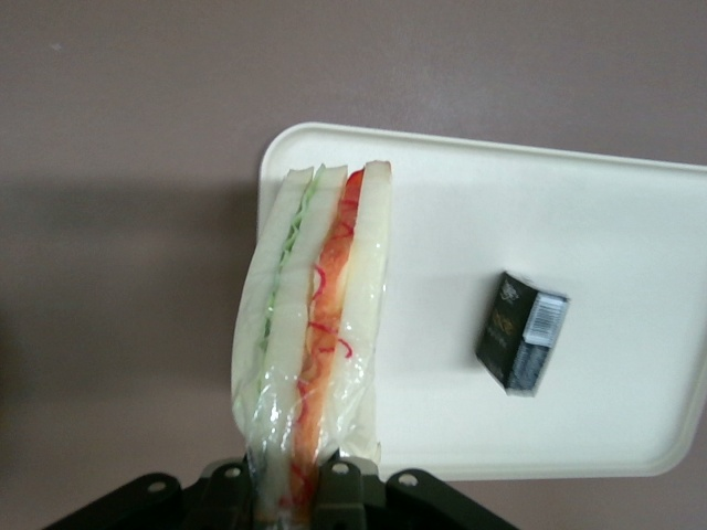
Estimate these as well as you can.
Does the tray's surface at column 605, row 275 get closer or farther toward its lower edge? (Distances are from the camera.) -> farther
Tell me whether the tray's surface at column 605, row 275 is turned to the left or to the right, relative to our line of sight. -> right
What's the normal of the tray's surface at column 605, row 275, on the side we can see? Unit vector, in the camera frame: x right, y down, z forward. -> [0.12, 0.22, -0.97]
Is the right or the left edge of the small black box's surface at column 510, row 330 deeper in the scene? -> left
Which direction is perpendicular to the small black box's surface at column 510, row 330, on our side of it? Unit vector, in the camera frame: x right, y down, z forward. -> [-0.98, -0.17, -0.14]
